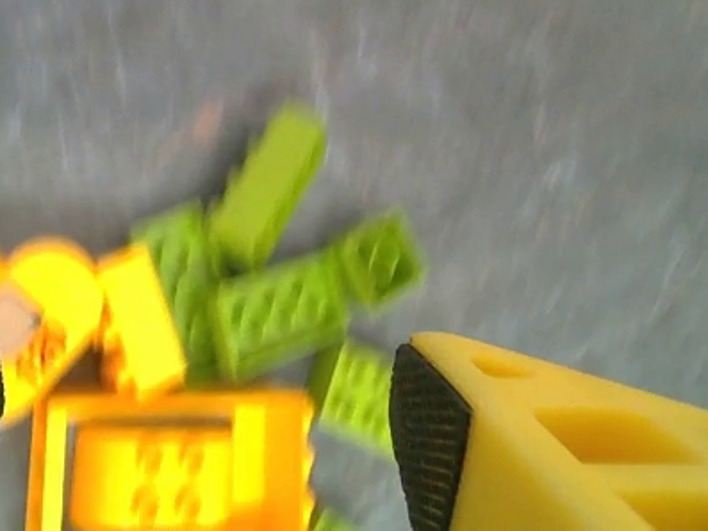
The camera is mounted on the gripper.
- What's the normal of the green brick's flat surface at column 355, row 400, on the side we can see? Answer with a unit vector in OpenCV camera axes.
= x=0.55, y=-0.08, z=-0.83
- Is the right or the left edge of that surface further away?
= Right.
